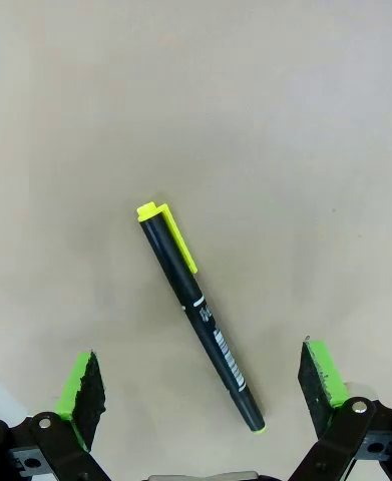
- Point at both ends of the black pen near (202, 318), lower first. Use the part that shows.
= (259, 433) and (147, 203)
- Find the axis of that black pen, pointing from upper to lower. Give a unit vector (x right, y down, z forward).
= x=0.41, y=0.89, z=0.19
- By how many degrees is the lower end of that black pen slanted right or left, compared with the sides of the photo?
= Right by 26 deg.
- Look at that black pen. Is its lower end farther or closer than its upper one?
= Farther.
